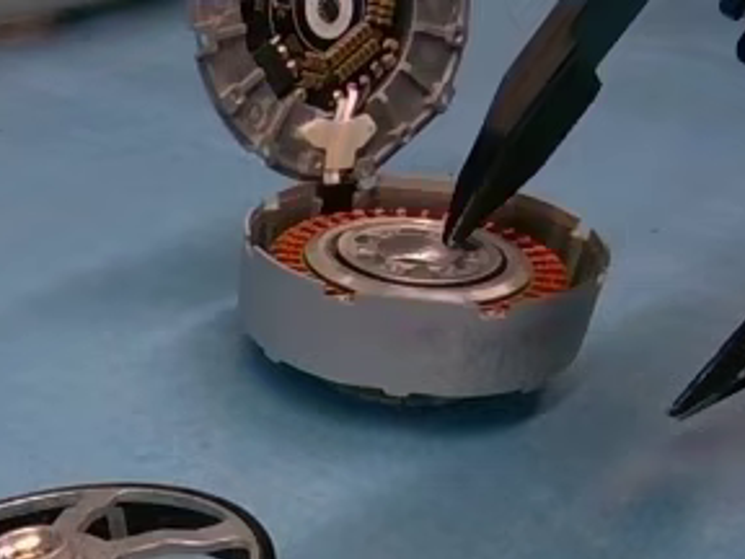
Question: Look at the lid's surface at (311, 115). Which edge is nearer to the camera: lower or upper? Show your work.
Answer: Normal (right, down, forward): x=0.51, y=-0.08, z=-0.85
Result: lower

